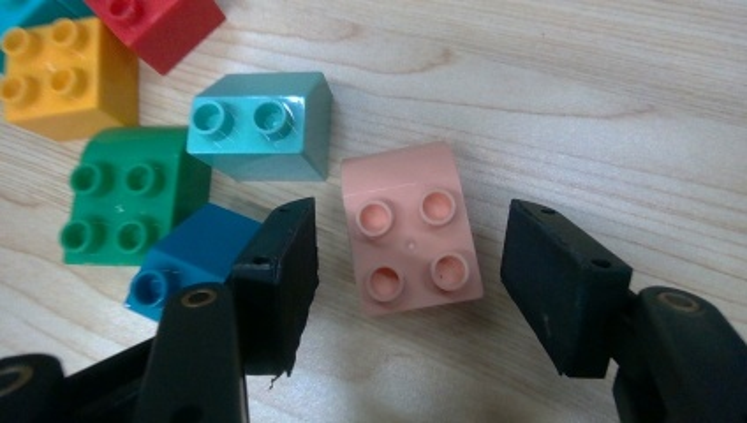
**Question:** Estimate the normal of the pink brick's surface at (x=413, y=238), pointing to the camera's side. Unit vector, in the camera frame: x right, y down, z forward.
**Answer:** [-0.05, -0.05, -1.00]

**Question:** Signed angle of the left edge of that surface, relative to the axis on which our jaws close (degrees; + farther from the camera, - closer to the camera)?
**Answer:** 3

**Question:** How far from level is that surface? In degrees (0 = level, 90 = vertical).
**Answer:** 8 degrees

